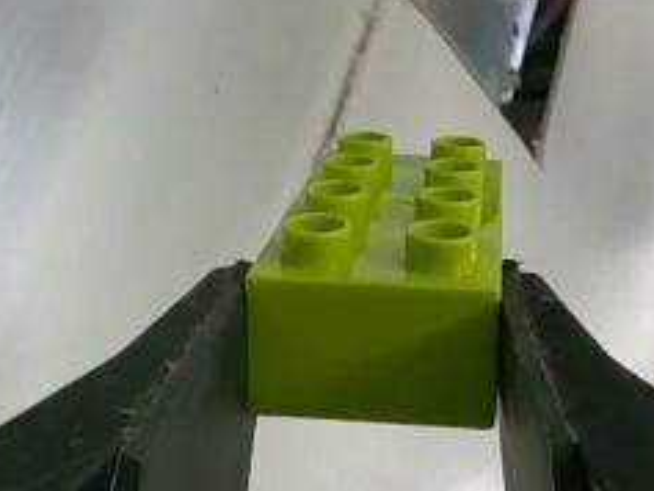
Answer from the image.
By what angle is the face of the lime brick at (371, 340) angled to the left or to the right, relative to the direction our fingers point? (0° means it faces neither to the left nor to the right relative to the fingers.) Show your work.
Normal (right, down, forward): (-0.16, 0.28, -0.95)
Fingers: (0.05, -0.81, 0.58)
Result: Left by 6°.
